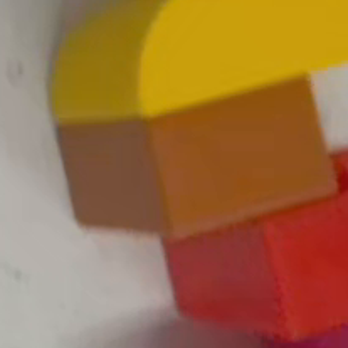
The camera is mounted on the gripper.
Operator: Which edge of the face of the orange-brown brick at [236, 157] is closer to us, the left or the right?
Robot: Left.
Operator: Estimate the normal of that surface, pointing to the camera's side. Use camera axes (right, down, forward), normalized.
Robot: [0.45, 0.02, -0.89]
